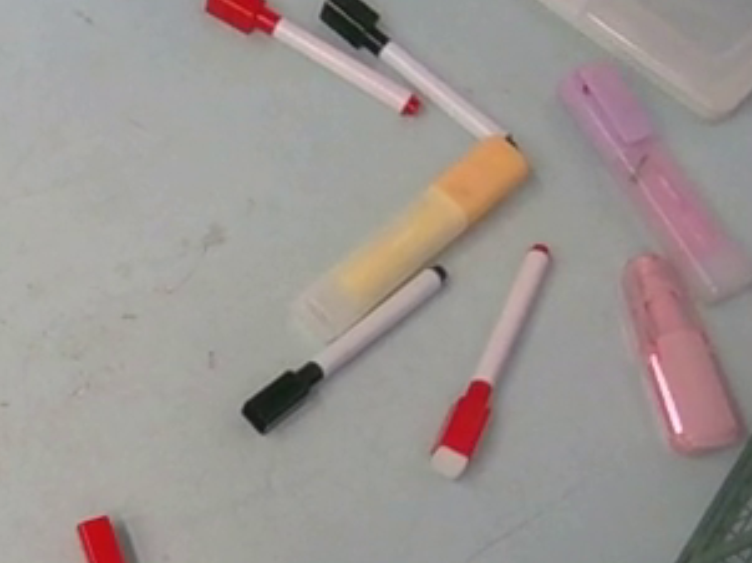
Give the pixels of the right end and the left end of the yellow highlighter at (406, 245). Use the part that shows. (519, 150) and (303, 332)
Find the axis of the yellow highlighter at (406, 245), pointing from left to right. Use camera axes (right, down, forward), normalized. x=0.67, y=-0.57, z=0.47
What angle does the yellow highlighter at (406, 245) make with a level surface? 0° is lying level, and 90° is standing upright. 4°
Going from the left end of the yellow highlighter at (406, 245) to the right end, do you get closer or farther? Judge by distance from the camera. Farther
